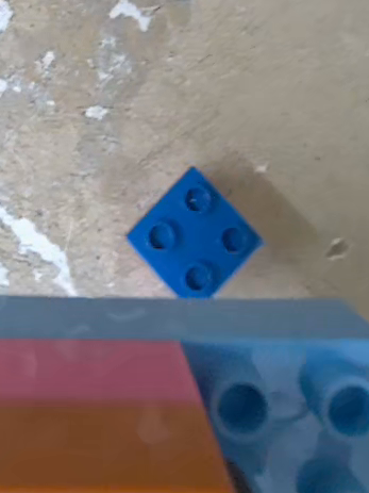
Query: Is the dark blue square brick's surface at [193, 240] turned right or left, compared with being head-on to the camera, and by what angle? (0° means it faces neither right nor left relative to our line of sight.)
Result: 7 degrees right
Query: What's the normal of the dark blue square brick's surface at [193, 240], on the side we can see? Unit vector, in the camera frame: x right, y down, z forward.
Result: (0.10, -0.04, -0.99)
